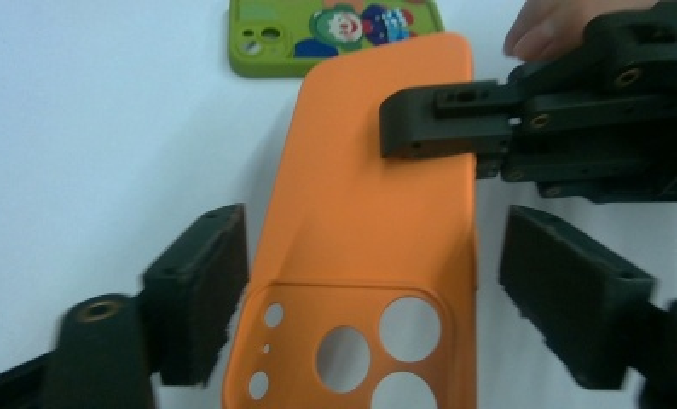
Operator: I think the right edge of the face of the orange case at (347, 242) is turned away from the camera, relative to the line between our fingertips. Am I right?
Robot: no
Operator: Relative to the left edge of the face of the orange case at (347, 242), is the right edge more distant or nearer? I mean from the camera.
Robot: nearer
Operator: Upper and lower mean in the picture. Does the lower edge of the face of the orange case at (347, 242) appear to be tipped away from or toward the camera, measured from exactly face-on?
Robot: toward the camera
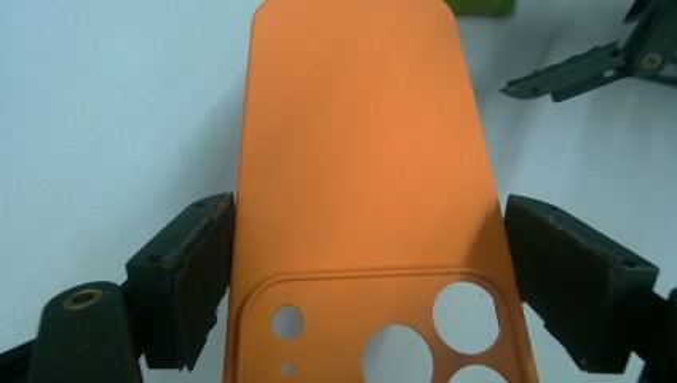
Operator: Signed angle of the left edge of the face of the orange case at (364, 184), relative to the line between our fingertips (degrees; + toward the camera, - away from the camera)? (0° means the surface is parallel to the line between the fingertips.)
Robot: 2
